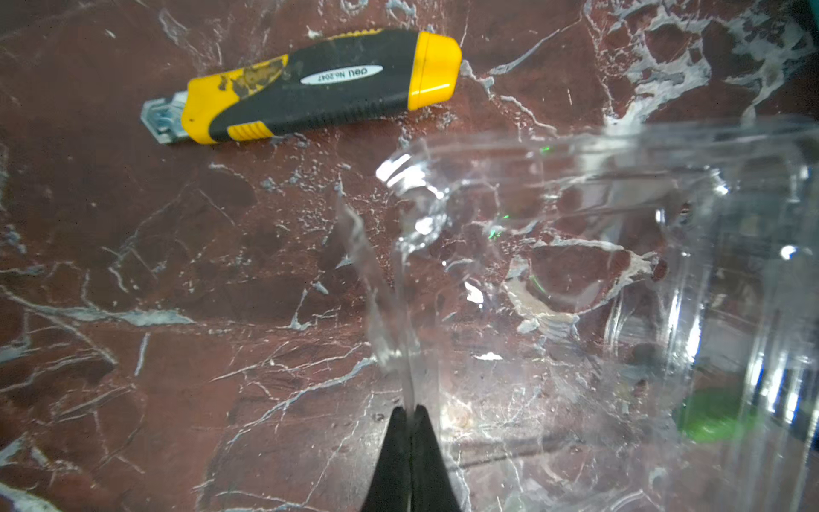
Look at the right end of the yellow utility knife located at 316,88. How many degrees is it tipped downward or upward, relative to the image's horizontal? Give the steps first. Ends: right 461,53; left 147,128
Result: up by 13 degrees
